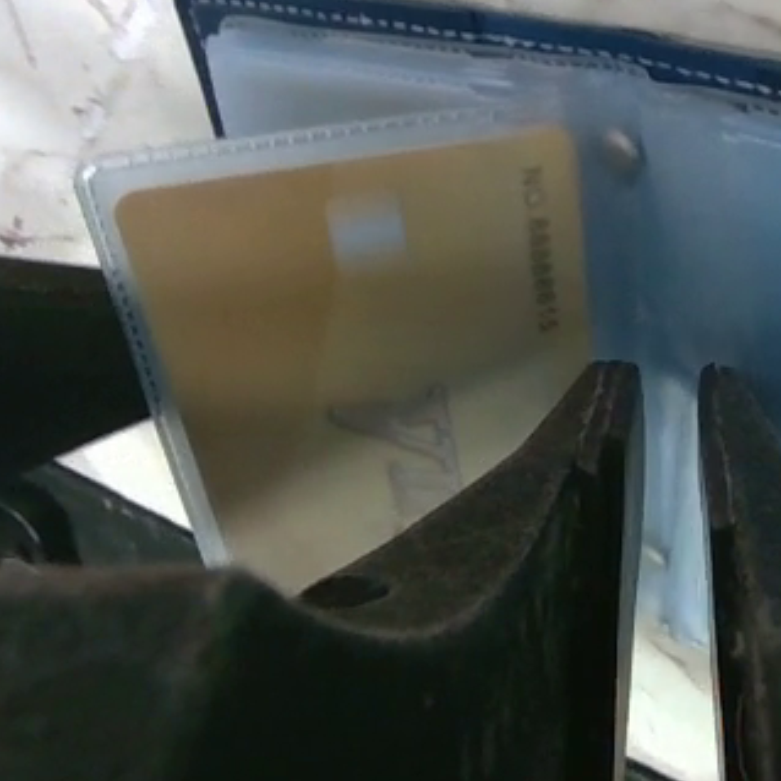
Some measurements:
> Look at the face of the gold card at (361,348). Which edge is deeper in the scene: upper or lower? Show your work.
Normal (right, down, forward): (0.18, 0.52, -0.83)
Result: lower
